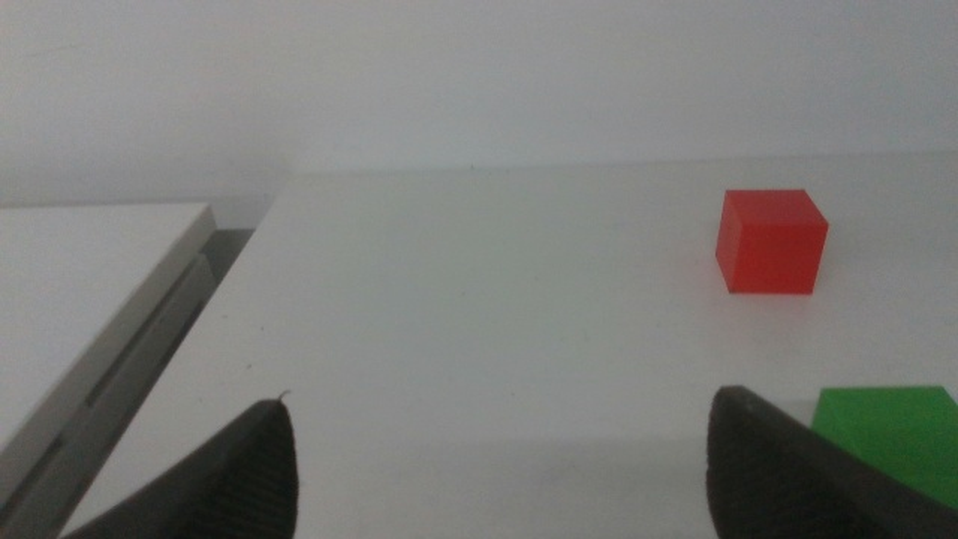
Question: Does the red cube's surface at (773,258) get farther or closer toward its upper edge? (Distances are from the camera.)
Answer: Closer.

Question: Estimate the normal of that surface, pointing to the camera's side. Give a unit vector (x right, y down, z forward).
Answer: x=-0.14, y=0.55, z=-0.83

